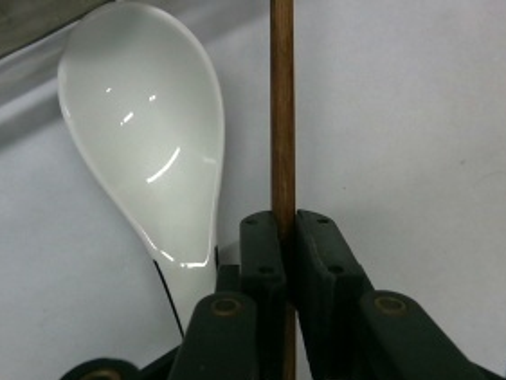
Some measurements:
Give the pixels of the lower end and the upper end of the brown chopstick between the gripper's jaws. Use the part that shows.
x=285, y=272 and x=282, y=0

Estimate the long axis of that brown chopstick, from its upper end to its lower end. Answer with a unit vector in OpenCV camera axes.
x=0.01, y=1.00, z=-0.02

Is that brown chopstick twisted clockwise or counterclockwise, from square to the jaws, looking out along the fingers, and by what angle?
1 degree counterclockwise

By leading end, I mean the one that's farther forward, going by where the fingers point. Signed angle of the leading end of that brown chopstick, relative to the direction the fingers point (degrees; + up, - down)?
75

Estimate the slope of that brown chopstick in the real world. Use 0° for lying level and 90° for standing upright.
1 degree

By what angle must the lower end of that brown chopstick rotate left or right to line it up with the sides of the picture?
0 degrees

